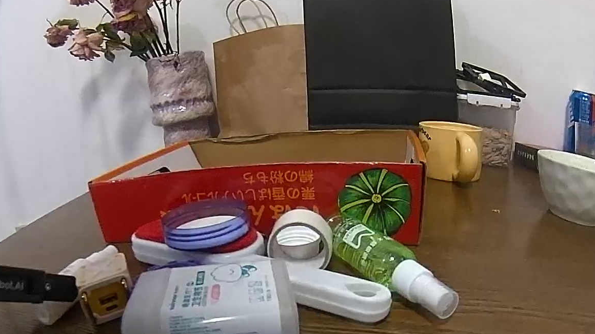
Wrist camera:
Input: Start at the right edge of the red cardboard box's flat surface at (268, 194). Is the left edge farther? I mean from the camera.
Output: yes
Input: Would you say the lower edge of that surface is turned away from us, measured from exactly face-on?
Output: yes
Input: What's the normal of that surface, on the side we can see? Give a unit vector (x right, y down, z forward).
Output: (-0.21, 0.25, -0.94)
